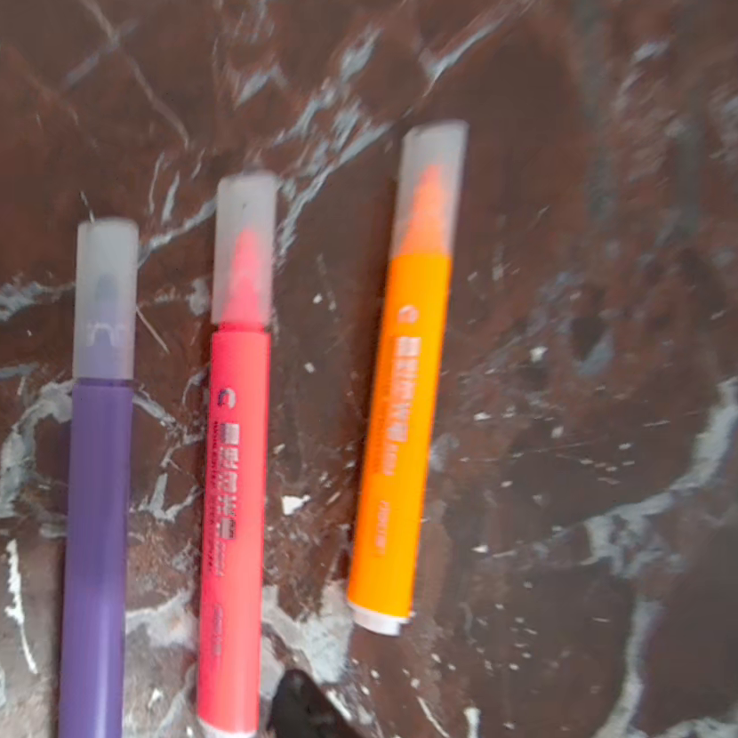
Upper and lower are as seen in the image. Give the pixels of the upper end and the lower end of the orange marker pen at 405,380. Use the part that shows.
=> 437,122 and 374,630
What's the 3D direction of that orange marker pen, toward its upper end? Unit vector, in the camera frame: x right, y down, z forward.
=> x=0.13, y=-0.98, z=0.14
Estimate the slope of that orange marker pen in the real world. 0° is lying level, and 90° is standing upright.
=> 1°
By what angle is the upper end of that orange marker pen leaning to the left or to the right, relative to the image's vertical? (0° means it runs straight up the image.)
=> right by 7°
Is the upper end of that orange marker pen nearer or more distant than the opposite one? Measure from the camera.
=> more distant
